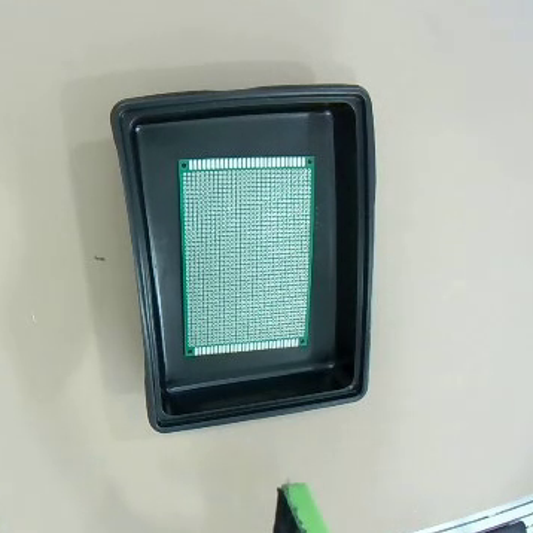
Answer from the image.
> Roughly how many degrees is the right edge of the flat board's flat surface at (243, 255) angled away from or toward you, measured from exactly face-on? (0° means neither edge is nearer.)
15 deg away from me
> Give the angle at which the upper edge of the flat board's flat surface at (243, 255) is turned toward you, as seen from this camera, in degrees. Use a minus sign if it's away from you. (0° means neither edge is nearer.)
16
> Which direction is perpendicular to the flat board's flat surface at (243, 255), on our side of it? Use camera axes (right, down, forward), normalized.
[0.28, 0.29, -0.92]
